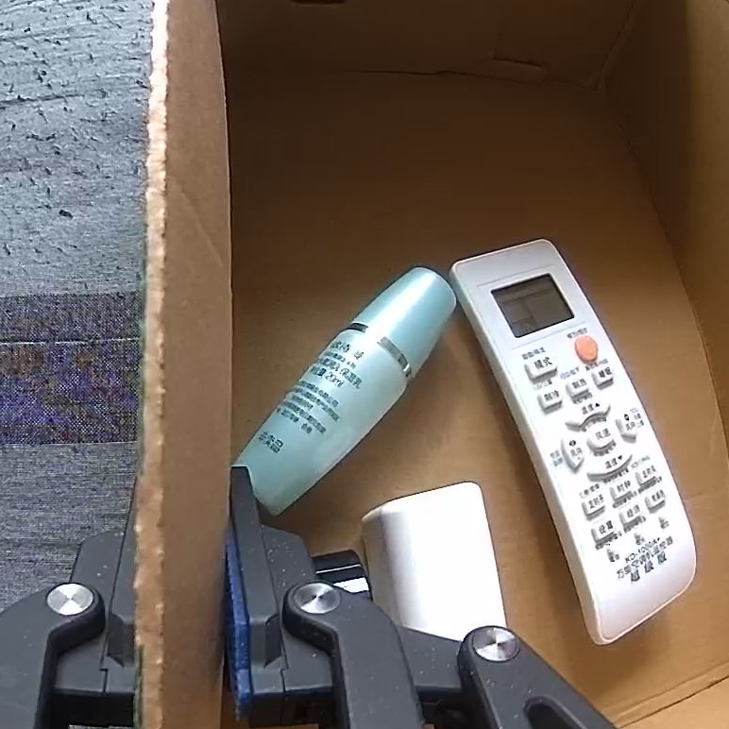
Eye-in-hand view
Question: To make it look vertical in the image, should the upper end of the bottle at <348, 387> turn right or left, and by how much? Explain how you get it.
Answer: Ends: upper <438, 274>; lower <252, 496>
Result: Turn it 40 degrees left

